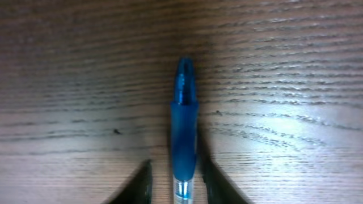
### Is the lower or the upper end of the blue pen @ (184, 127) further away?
The lower end.

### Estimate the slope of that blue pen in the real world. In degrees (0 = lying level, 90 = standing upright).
5°.

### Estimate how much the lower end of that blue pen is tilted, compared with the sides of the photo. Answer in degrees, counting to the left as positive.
1

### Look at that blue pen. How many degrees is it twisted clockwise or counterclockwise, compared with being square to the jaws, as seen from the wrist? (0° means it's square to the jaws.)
0°.

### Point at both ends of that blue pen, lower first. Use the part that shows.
(183, 203) and (185, 58)

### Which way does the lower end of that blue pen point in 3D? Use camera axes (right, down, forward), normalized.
x=-0.01, y=0.93, z=0.38

